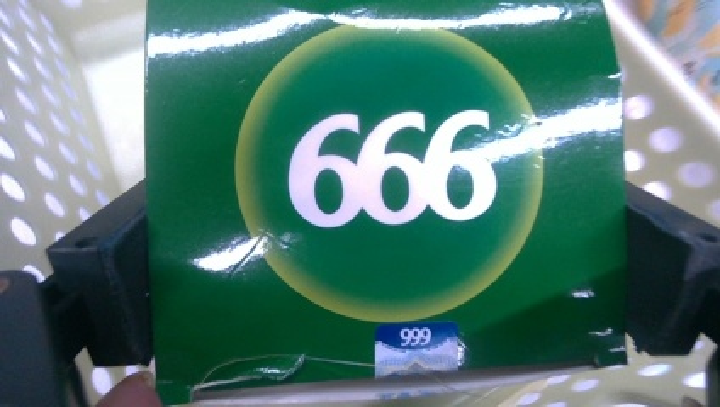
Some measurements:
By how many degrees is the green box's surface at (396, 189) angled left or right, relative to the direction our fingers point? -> right by 3 degrees
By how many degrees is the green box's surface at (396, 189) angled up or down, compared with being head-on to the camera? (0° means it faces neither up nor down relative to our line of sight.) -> up by 2 degrees
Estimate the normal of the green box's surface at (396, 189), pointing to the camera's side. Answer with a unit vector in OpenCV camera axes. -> x=0.05, y=0.00, z=-1.00
